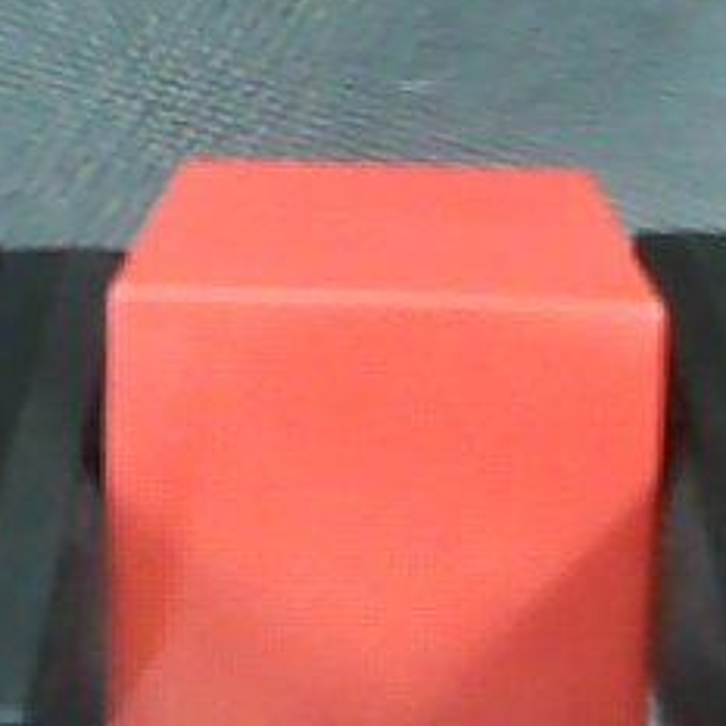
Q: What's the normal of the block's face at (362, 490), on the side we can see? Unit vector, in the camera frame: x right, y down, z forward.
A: [-0.01, 0.40, -0.92]
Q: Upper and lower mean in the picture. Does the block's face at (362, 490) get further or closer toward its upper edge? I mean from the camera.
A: Closer
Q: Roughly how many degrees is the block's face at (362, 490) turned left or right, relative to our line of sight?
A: 1 deg left
